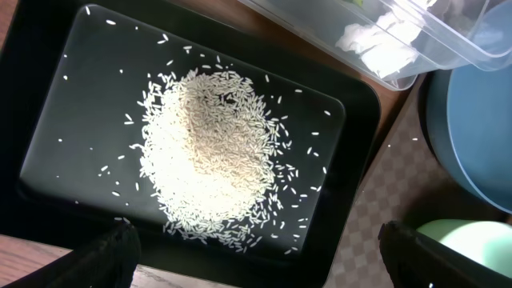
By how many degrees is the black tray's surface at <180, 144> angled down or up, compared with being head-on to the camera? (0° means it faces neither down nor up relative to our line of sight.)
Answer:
2° down
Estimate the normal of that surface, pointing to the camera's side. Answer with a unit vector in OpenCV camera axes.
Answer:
(0.17, 0.04, -0.98)
